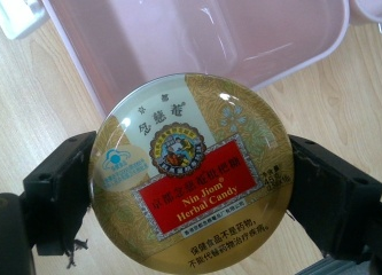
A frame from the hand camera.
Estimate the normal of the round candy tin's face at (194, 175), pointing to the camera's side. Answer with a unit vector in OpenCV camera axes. [0.16, 0.14, -0.98]
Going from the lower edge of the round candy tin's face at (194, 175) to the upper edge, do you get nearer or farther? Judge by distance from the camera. nearer
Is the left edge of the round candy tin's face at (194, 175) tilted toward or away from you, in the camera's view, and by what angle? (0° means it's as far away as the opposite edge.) toward me by 10 degrees
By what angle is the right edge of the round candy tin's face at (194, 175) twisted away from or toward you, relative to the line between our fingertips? away from me by 2 degrees
